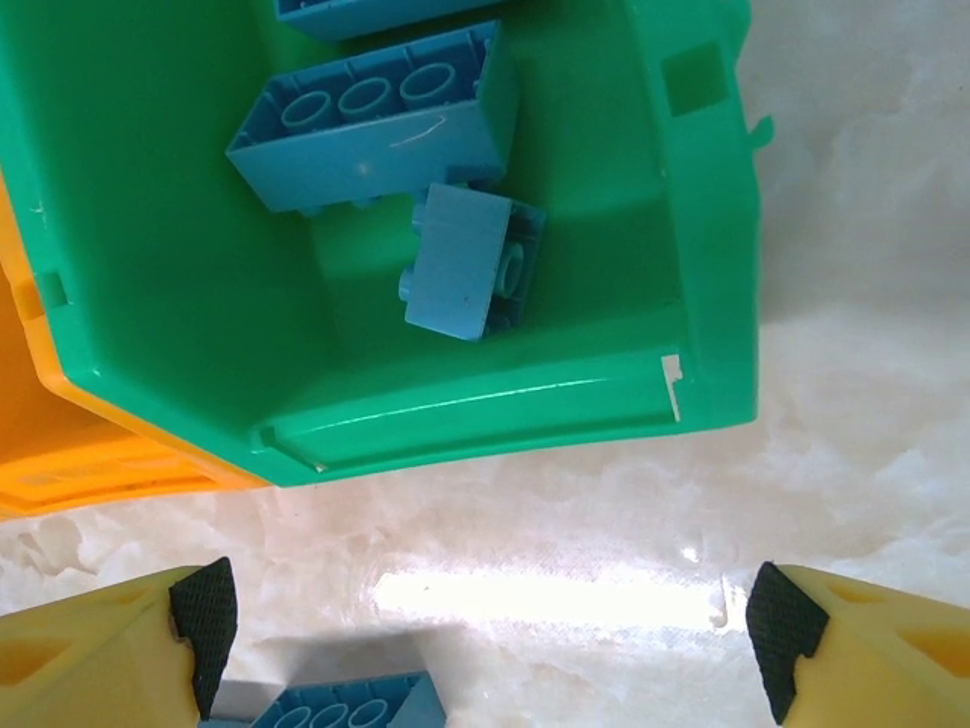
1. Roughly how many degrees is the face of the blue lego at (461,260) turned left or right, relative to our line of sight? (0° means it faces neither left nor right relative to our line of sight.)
Left by 21°
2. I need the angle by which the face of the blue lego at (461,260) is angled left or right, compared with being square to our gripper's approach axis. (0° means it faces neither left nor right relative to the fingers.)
Left by 19°
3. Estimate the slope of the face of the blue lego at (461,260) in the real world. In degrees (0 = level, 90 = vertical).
1°
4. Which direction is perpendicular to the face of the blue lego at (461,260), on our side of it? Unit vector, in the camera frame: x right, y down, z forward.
(-0.32, 0.17, -0.93)
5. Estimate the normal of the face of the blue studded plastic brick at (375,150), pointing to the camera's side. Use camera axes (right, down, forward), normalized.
(-0.15, 0.83, -0.53)
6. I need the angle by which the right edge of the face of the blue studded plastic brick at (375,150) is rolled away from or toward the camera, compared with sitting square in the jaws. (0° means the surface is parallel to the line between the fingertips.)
Toward by 9°
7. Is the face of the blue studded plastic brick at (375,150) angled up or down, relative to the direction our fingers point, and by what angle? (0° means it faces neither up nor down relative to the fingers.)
Down by 32°
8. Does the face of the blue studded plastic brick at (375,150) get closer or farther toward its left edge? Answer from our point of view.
Farther
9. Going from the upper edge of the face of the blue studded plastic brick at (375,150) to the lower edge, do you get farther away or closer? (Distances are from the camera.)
Farther away
